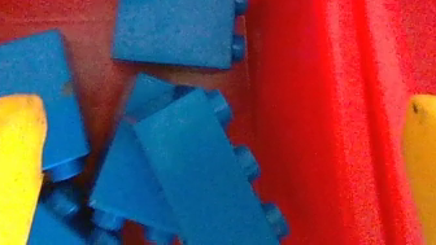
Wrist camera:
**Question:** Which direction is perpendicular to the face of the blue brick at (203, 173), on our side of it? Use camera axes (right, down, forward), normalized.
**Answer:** (0.25, 0.05, -0.97)

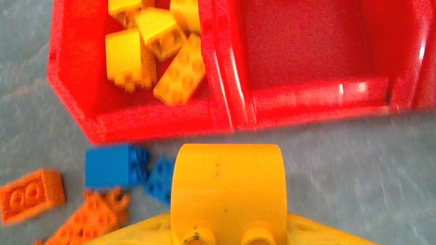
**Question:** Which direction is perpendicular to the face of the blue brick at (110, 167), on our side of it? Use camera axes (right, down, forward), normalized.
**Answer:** (-0.24, -0.21, -0.95)

